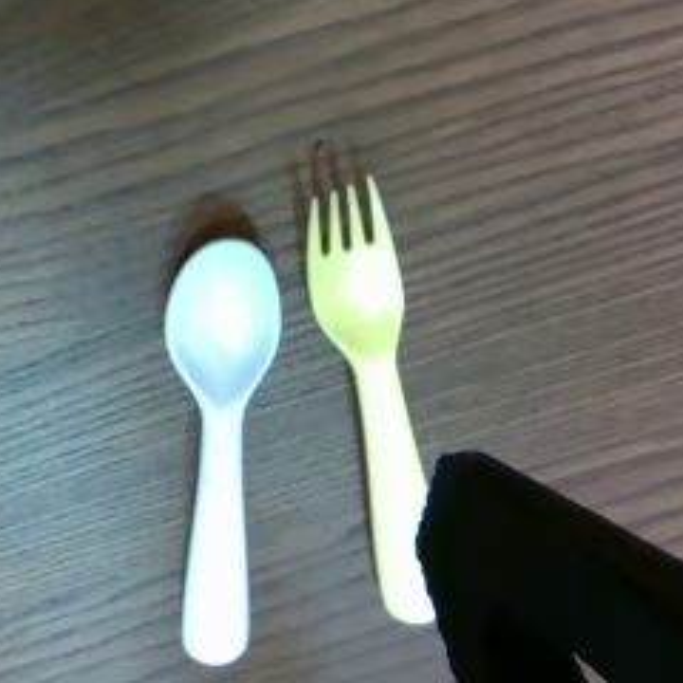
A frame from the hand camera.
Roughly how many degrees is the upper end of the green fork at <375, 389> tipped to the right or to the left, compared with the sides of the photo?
10° to the left
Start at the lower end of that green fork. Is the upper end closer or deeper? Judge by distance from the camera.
closer
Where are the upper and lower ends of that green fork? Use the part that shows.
<337, 179> and <416, 624>
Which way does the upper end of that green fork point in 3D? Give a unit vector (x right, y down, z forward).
(-0.12, -0.84, -0.52)
